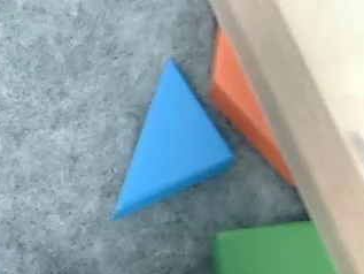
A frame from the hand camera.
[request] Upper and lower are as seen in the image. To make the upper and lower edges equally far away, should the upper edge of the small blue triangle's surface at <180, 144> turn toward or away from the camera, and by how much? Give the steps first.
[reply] Normal (right, down, forward): (0.02, -0.33, -0.94)
Result: Turn it 18 deg toward the camera
